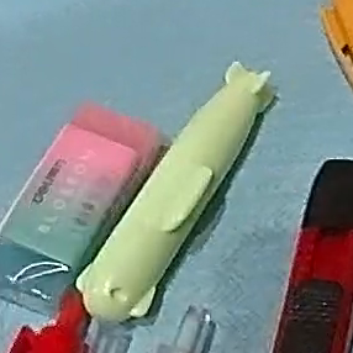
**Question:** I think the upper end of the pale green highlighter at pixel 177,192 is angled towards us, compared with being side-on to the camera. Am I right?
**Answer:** no

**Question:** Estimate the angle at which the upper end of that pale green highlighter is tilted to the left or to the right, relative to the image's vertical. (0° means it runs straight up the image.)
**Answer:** to the right by 33°

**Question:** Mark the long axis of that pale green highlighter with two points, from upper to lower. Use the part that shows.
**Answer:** 261,68 and 97,319

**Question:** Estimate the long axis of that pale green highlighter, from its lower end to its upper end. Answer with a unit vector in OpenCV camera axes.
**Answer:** (0.50, -0.75, 0.43)

